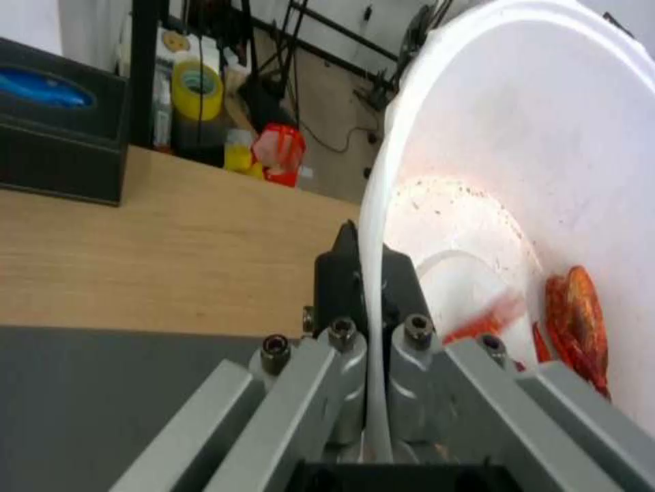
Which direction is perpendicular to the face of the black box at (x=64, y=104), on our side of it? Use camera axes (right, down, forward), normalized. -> (0.43, -0.60, -0.67)
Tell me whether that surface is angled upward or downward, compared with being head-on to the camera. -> Upward
